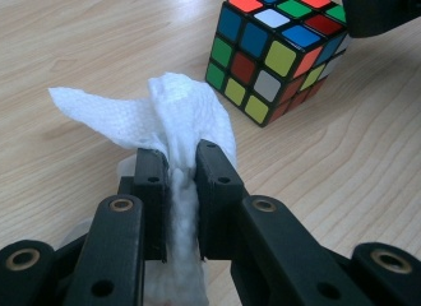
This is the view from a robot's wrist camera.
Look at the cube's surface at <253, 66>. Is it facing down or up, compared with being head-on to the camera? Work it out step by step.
Normal (right, down, forward): (-0.69, 0.48, -0.54)
Result: down
